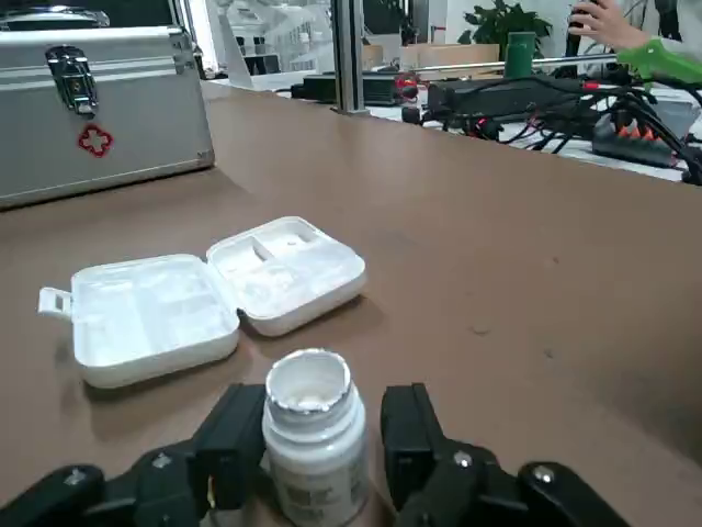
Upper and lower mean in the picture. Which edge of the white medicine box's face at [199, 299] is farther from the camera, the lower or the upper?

the upper edge

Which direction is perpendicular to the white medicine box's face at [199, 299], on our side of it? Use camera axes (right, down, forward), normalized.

[-0.05, -0.88, -0.47]

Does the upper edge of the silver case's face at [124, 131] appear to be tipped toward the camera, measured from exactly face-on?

yes

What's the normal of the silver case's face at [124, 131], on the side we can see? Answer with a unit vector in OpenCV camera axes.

[0.55, 0.39, -0.74]

